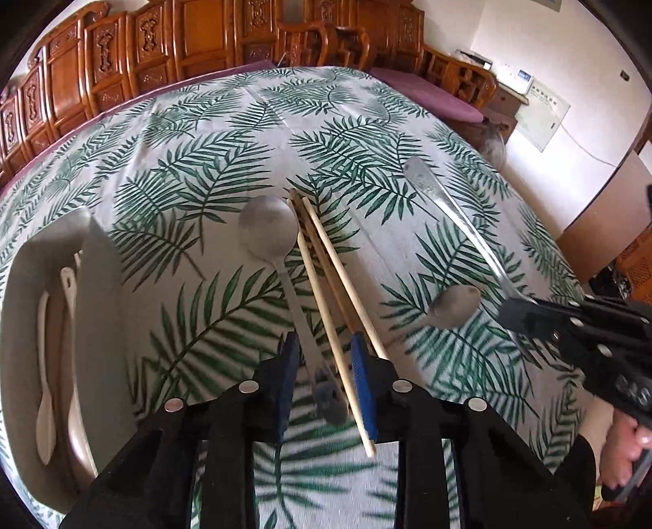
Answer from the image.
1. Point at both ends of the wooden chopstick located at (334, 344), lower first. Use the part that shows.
(372, 457) and (298, 230)
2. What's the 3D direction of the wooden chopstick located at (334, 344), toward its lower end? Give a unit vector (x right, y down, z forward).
x=0.29, y=0.82, z=-0.49
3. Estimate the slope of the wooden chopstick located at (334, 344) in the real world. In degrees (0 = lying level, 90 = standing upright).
1 degree
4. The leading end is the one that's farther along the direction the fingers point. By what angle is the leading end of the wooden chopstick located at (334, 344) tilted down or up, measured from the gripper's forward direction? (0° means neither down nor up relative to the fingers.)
Up by 47 degrees
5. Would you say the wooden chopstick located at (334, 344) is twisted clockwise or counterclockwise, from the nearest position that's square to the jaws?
Counterclockwise
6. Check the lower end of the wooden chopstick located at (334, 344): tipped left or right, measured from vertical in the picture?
Right
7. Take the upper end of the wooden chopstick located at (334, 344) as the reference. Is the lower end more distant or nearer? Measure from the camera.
Nearer
